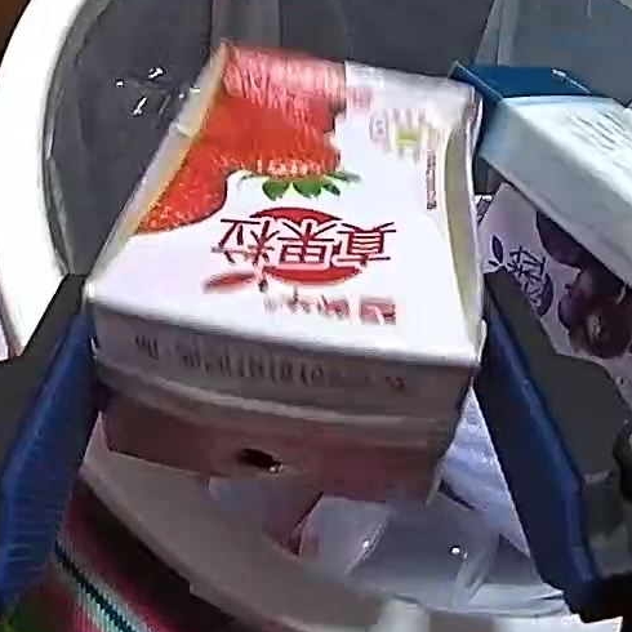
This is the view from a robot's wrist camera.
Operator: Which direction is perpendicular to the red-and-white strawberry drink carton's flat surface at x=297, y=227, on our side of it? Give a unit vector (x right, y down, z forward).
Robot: [0.09, -0.64, -0.76]
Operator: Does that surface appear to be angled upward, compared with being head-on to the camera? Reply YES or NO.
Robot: YES
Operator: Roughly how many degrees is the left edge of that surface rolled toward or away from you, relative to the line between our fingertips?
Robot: 3 degrees toward me
